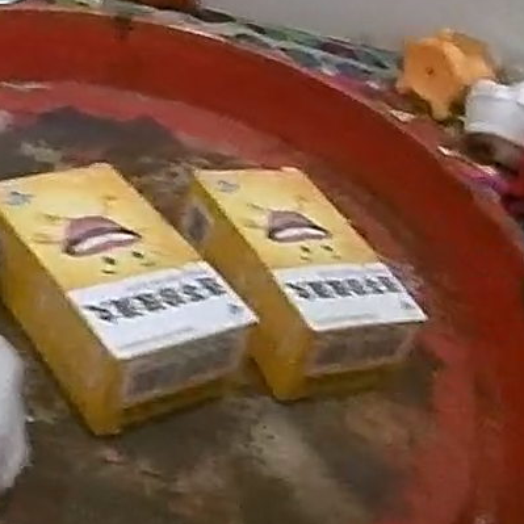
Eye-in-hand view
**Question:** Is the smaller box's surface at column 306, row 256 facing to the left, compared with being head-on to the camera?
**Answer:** no

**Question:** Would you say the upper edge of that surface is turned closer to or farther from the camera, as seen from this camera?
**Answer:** farther from the camera

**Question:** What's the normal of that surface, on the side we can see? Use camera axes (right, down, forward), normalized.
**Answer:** (0.30, -0.79, -0.54)

